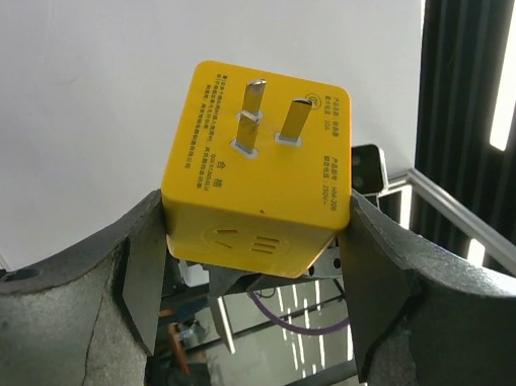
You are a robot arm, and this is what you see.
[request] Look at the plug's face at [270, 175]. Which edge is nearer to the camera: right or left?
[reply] left
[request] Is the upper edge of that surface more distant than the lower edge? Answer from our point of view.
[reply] yes
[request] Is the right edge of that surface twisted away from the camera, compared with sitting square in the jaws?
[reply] yes
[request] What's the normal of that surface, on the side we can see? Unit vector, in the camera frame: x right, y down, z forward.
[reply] [0.16, -0.44, -0.88]
